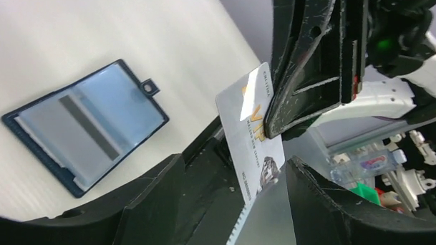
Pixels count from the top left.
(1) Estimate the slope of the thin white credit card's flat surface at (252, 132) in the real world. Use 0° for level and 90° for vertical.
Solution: 31 degrees
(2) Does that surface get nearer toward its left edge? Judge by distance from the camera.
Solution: Yes
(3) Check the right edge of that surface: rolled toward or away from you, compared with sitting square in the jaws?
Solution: Away from me
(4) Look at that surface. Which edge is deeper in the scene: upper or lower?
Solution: The lower edge
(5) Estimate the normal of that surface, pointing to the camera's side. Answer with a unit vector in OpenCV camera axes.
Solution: [0.73, 0.13, -0.67]
